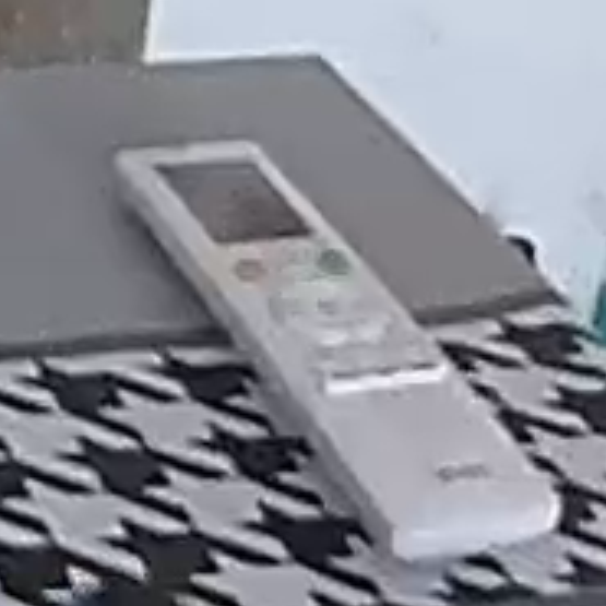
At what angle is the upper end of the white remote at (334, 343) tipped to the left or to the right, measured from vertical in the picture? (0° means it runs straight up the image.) 40° to the left.
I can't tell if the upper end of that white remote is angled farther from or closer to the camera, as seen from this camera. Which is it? Farther from the camera.
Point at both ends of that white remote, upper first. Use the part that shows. (147, 127) and (512, 564)
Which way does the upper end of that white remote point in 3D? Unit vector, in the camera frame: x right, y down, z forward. (-0.46, -0.51, 0.73)
